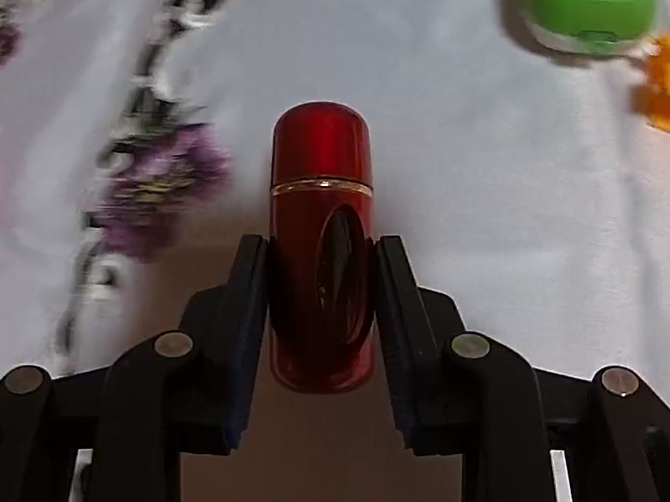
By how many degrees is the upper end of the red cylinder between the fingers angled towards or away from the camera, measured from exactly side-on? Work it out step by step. Ends: upper (320,102); lower (325,392)
Axis, lower to upper (right, down, forward): [-0.03, -0.99, 0.11]
Result: away by 7°
